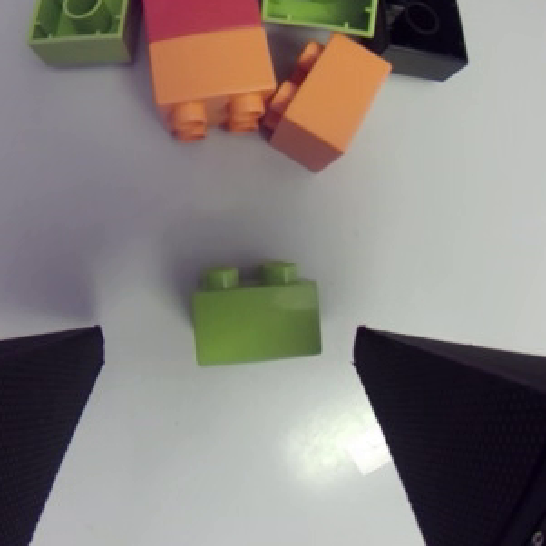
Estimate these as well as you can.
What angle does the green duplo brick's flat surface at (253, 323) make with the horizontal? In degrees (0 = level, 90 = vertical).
0°.

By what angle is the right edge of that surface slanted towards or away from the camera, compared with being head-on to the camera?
5° away from the camera.

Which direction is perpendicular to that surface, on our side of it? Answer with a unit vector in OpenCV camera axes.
(0.14, 0.07, -0.99)

